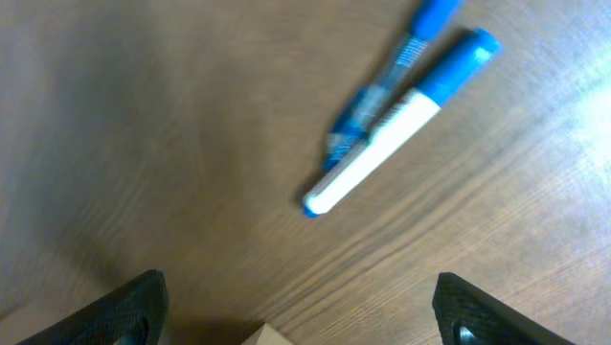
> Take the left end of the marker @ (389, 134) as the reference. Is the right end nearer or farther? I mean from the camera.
nearer
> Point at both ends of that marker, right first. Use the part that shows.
(490, 34) and (305, 214)
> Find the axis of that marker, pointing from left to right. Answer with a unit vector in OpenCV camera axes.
[0.62, -0.66, -0.42]
